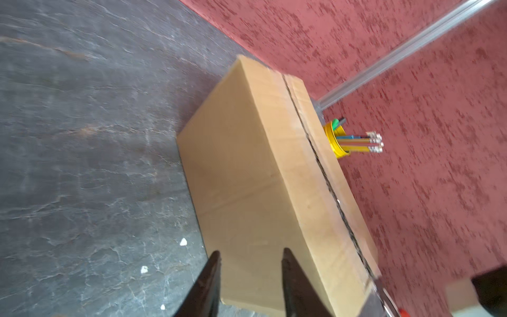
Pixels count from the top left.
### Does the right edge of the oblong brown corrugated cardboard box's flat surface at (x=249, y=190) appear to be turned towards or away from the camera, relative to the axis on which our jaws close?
towards

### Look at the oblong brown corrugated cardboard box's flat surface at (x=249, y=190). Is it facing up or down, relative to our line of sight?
down

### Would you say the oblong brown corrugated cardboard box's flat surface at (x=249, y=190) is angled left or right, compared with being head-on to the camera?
left

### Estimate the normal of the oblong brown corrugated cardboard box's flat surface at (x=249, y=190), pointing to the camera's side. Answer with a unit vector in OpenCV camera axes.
x=-0.69, y=0.10, z=-0.71

